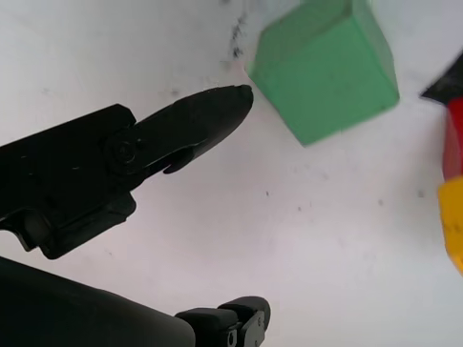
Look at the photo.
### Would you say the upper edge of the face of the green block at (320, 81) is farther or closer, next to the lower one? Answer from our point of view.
closer

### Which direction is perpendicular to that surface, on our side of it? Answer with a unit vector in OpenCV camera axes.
x=-0.17, y=0.69, z=-0.71

